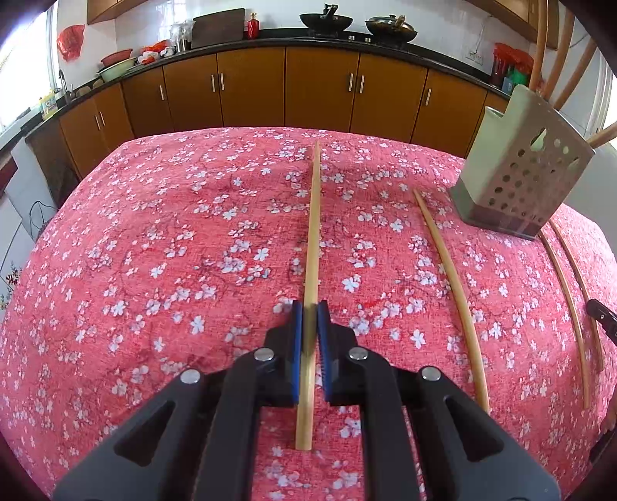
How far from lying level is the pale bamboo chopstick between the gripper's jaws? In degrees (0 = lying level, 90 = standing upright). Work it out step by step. Ends: upper (317, 140); lower (303, 450)
Axis, lower to upper (right, down, forward): x=0.05, y=-0.78, z=0.62
Up: x=0.05, y=-0.62, z=-0.78
Result: 0 degrees.
